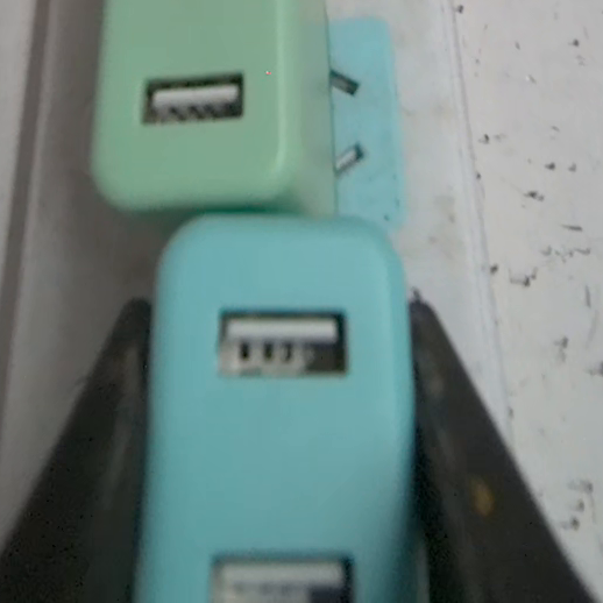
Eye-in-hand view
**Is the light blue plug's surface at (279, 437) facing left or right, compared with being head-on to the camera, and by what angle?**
4 deg left

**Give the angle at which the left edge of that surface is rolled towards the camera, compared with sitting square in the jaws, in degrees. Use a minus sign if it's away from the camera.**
-4

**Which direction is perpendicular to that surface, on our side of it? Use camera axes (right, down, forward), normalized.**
(-0.04, -0.04, -1.00)

